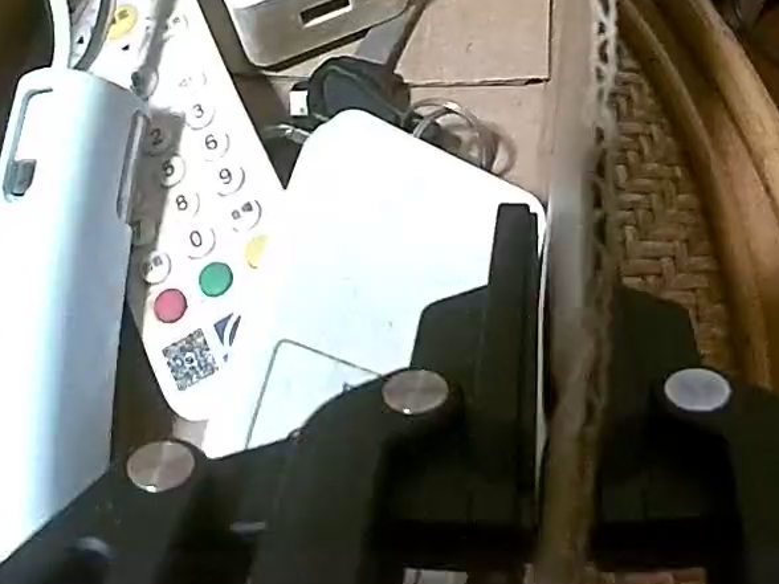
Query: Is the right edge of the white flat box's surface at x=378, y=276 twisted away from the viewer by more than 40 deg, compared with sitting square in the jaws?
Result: No
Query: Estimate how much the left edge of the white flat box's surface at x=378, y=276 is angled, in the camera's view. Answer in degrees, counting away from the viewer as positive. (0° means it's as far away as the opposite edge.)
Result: -5
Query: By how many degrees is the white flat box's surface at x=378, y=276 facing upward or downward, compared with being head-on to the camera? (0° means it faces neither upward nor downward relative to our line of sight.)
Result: 14 deg up
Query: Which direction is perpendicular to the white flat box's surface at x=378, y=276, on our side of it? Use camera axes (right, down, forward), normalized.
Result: (0.09, -0.22, -0.97)
